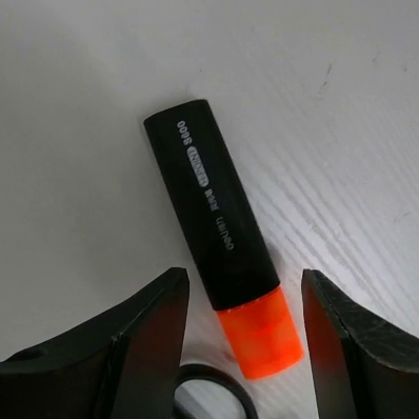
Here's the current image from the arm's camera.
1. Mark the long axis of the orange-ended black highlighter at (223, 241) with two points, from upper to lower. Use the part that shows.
(172, 107) and (274, 373)
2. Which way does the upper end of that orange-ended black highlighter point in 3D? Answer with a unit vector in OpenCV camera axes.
x=-0.36, y=-0.93, z=-0.08
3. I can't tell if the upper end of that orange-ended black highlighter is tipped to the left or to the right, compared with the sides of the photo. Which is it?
to the left
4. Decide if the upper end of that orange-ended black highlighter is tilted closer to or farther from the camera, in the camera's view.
closer to the camera
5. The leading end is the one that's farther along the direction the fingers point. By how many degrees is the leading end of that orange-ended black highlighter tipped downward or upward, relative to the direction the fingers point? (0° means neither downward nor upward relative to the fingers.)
50 deg upward
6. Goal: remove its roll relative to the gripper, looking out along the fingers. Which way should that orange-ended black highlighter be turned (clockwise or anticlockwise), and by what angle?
turn it 25 deg clockwise
